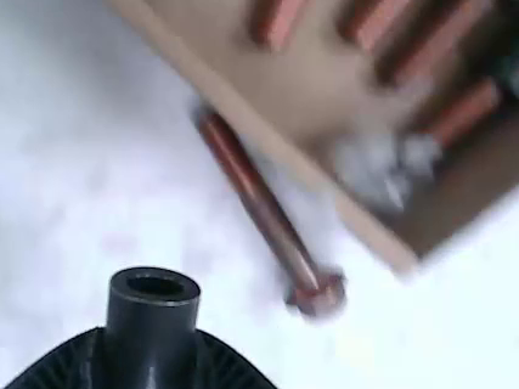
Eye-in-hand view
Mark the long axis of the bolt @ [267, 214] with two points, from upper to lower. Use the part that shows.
[205, 111] and [329, 315]
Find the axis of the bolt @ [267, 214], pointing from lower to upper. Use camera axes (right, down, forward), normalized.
x=-0.51, y=-0.84, z=-0.17
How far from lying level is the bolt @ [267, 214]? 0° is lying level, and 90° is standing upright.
3 degrees
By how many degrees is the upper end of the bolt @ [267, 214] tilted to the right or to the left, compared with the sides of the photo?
31 degrees to the left
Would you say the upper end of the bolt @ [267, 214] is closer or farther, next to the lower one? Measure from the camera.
closer
